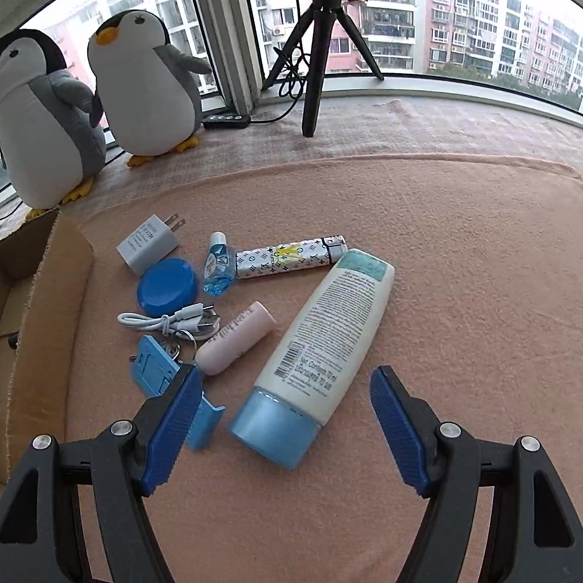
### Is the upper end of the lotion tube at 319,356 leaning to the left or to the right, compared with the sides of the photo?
right

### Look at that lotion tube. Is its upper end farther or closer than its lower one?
farther

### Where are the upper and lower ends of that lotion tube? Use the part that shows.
374,255 and 258,454

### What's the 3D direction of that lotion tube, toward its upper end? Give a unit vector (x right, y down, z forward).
(0.51, -0.74, 0.44)

